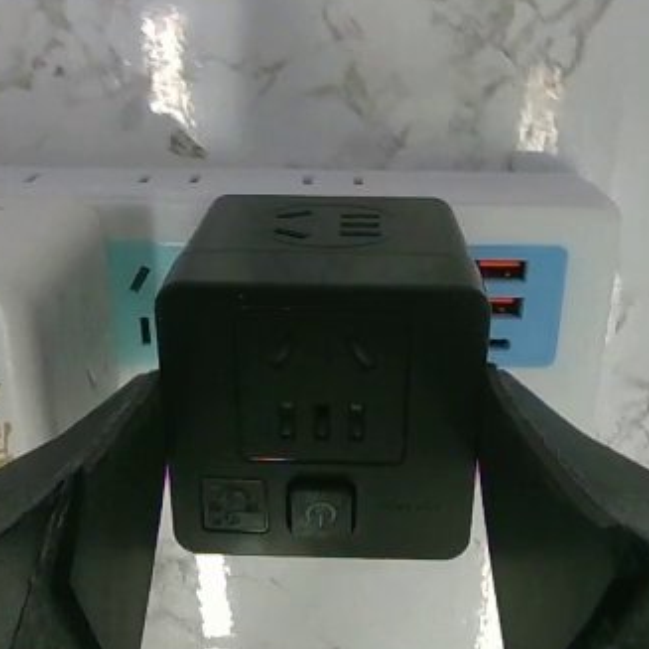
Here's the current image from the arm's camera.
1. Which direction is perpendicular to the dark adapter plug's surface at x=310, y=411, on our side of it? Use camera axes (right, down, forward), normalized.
(-0.04, 0.38, -0.92)
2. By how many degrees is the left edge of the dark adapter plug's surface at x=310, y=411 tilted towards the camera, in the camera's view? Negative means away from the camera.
-4
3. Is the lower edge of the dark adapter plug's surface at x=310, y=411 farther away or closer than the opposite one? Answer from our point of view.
Farther away
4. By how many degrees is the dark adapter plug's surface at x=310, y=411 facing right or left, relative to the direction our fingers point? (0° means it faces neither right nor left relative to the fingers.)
Left by 2 degrees
